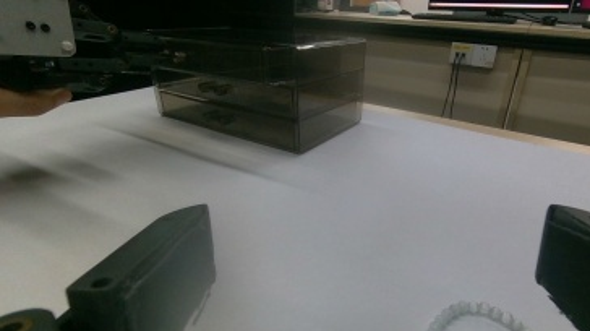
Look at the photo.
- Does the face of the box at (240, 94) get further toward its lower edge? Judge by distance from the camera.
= Yes.
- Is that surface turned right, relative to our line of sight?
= No.
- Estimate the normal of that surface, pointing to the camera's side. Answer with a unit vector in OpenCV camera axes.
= [-0.61, 0.36, -0.70]
